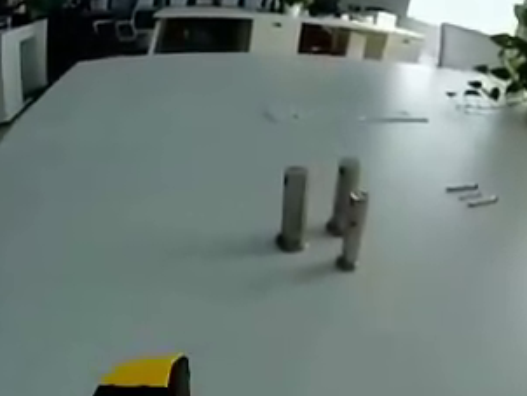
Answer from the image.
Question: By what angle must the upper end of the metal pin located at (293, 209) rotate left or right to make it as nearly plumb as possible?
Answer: Turn it right by 1°

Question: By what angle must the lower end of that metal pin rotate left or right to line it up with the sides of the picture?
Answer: Turn it right by 4°

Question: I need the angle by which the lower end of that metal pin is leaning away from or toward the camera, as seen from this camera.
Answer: Away from the camera by 31°

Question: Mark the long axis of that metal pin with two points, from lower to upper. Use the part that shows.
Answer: (291, 252) and (297, 166)

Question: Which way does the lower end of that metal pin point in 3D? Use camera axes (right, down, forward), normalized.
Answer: (-0.02, 0.87, 0.49)

